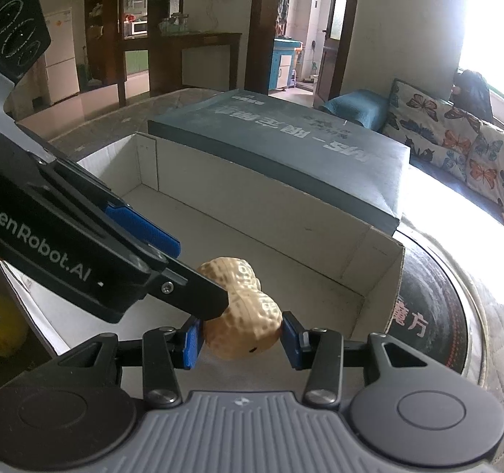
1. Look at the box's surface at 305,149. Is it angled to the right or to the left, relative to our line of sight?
right
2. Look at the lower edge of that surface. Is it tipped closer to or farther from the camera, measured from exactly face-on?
closer
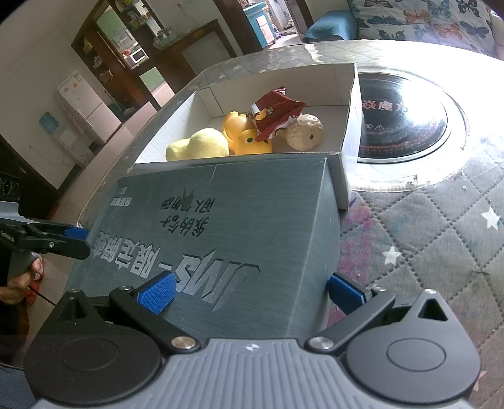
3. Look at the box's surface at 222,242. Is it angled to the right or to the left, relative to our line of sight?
left
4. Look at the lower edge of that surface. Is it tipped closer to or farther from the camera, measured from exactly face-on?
closer
